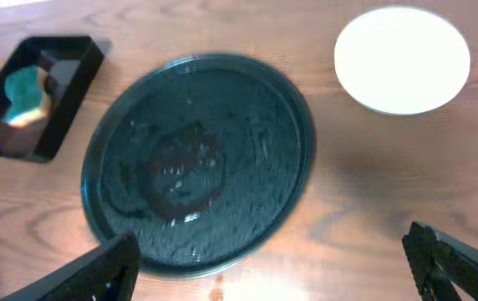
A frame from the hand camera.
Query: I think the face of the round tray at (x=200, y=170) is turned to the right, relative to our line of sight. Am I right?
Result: no
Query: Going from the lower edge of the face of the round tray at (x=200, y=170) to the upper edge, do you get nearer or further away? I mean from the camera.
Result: further away
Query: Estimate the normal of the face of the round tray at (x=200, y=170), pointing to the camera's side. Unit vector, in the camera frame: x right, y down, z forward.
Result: [-0.27, -0.39, -0.88]
